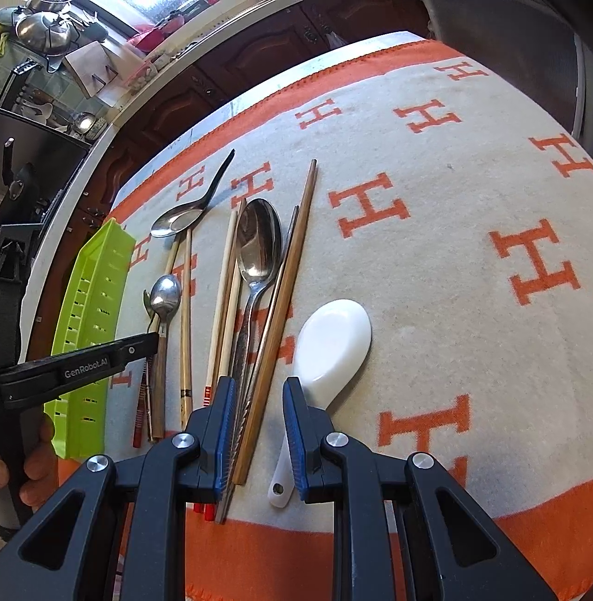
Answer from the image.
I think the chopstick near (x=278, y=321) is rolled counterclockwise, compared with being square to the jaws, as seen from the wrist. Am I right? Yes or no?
no
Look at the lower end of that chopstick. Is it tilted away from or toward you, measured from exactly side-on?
toward me
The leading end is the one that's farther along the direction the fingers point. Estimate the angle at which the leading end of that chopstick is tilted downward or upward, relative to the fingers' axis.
62° upward
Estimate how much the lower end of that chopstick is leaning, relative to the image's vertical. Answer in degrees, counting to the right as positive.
-13
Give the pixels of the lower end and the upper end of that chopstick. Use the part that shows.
(x=237, y=483) and (x=314, y=159)
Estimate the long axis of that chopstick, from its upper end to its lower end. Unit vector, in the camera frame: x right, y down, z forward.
[-0.20, 0.93, -0.32]
